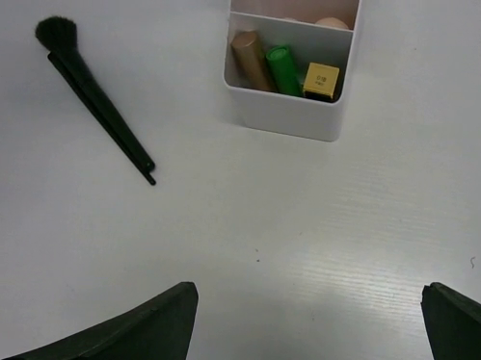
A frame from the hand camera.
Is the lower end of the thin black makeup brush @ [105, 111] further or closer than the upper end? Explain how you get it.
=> Ends: lower [157, 182]; upper [38, 21]
Axis, upper to lower (right, down, forward): [0.57, 0.73, -0.38]
Result: closer
